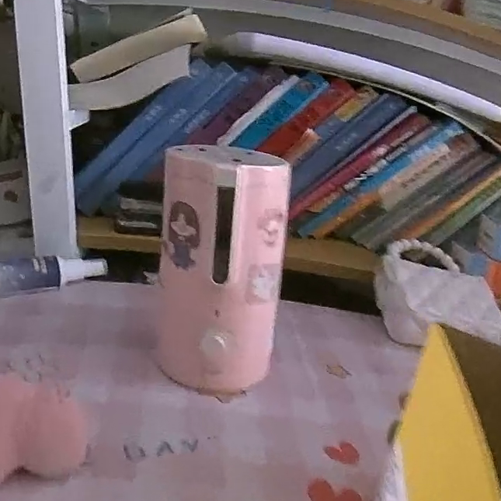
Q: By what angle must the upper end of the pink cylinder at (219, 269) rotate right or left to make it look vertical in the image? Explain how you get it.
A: Ends: upper (226, 147); lower (207, 392)
Result: Turn it 4° left
